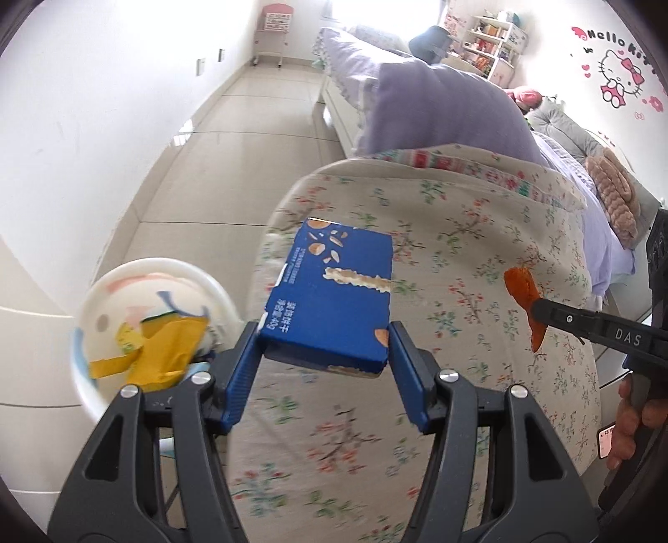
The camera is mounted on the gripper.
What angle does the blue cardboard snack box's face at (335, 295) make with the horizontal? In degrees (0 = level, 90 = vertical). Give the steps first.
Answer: Normal (right, down, forward): [0.17, -0.63, -0.76]
Up: [0.25, -0.54, -0.80]
Result: 7 degrees
